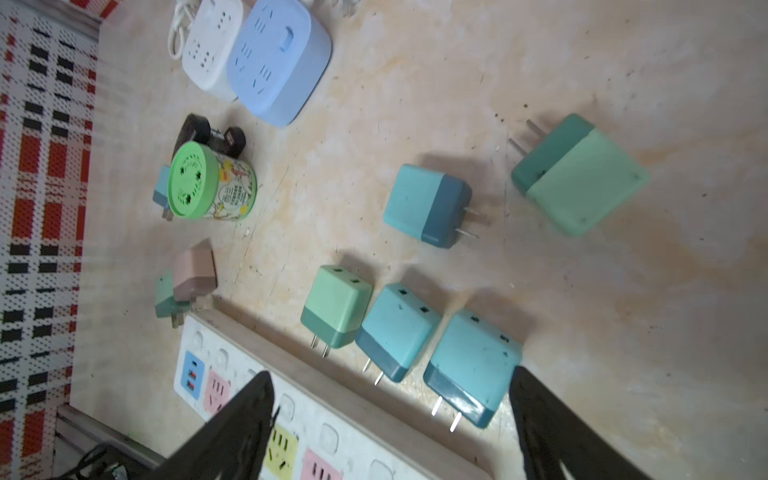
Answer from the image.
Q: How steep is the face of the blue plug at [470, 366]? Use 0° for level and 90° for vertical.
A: 3°
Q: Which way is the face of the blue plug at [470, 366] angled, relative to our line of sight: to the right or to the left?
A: left
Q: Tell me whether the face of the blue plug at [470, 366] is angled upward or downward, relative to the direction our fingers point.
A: up
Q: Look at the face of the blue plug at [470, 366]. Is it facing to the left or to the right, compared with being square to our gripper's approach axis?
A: left
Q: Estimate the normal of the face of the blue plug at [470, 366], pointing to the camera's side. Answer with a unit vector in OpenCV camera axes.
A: (-0.46, -0.12, -0.88)
